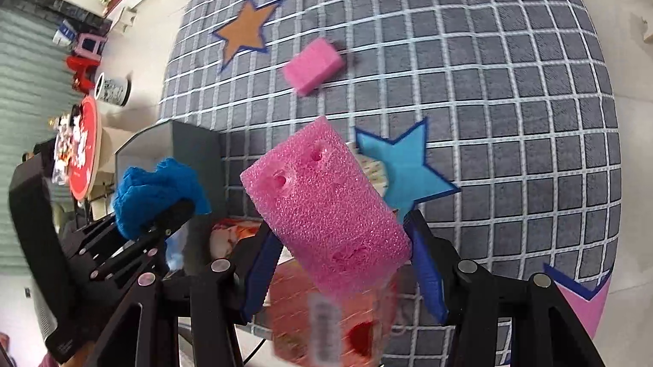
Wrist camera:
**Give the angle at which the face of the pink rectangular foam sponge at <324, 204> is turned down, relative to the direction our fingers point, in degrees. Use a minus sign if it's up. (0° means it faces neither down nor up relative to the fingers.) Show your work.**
Normal (right, down, forward): x=-0.06, y=-0.04, z=-1.00
Fingers: x=0.06, y=-0.39, z=0.92
Result: -25

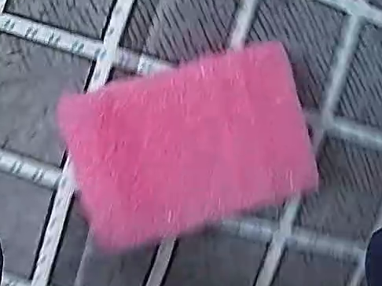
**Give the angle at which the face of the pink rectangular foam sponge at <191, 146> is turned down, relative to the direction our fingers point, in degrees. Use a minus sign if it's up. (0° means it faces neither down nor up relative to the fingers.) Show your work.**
Normal (right, down, forward): x=0.14, y=0.21, z=-0.97
Fingers: x=-0.03, y=-0.35, z=0.94
Result: -8

